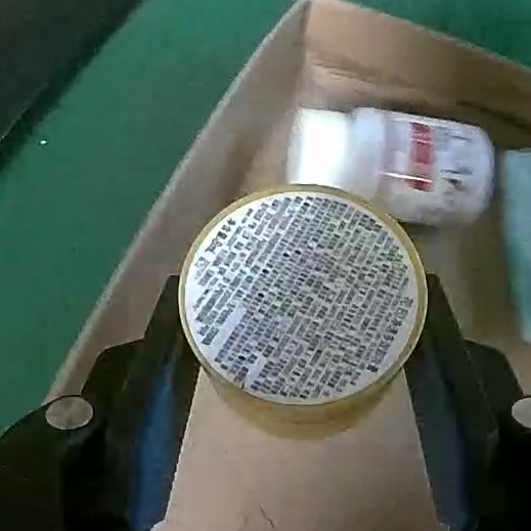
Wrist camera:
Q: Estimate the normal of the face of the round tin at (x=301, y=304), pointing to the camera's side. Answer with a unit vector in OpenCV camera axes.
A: [-0.18, -0.53, -0.83]
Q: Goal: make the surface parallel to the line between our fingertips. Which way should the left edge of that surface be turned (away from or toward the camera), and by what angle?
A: turn it 9 degrees toward the camera
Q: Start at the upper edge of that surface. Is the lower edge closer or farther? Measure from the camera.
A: closer
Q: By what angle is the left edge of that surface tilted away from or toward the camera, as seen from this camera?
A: 9 degrees away
